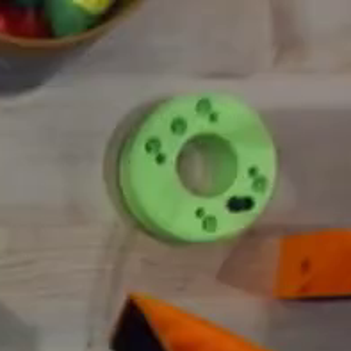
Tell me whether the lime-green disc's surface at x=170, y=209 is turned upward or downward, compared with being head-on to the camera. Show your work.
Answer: Normal (right, down, forward): (0.52, -0.16, -0.84)
Result: upward
